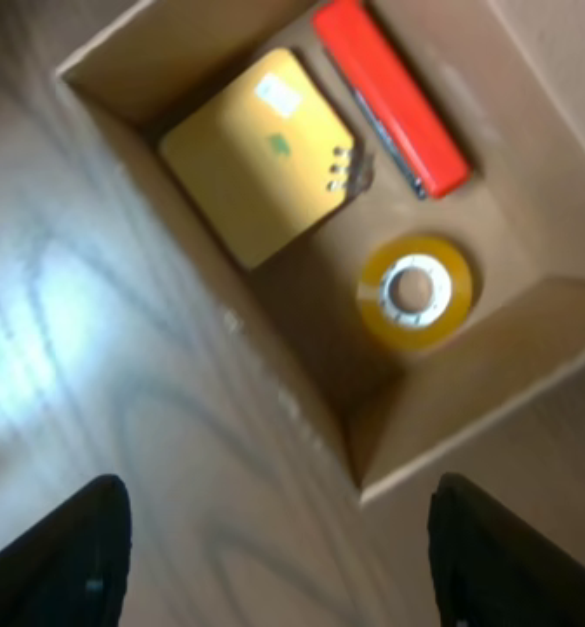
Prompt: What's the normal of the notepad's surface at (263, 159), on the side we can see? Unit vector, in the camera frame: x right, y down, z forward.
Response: (-0.06, 0.11, -0.99)

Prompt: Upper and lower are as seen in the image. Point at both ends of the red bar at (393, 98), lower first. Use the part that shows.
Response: (457, 187) and (326, 4)

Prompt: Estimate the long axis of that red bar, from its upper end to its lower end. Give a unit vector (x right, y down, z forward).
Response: (0.56, 0.83, -0.03)

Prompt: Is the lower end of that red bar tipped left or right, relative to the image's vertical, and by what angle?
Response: 36° right

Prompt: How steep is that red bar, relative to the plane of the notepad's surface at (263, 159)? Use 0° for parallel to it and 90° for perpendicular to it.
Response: 5°

